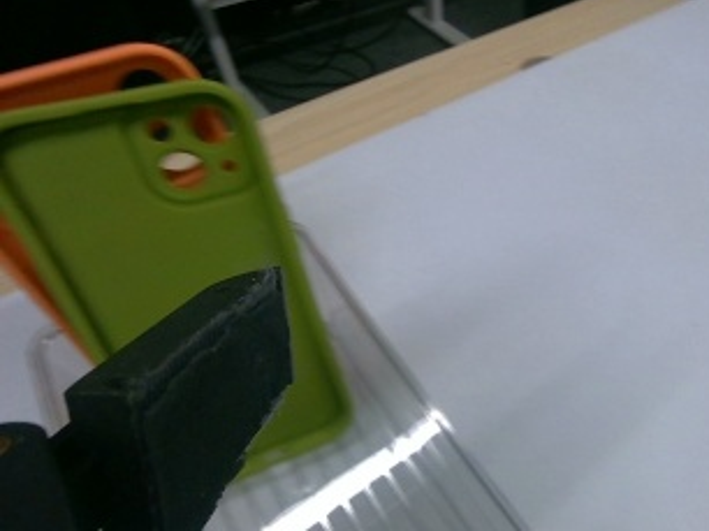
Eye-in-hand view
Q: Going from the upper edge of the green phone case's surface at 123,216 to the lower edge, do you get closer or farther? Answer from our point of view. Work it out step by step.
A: Normal (right, down, forward): x=0.18, y=0.42, z=-0.89
Result: Farther
